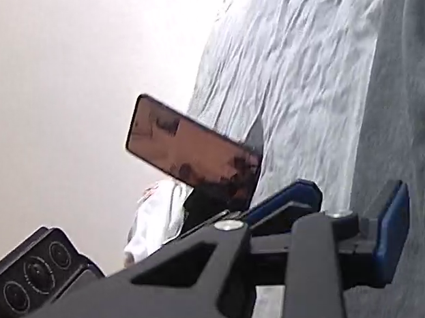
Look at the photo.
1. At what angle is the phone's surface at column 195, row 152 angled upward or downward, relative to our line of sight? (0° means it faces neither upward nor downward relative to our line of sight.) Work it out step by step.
Normal (right, down, forward): [-0.38, 0.27, -0.88]
Result: 17 deg down
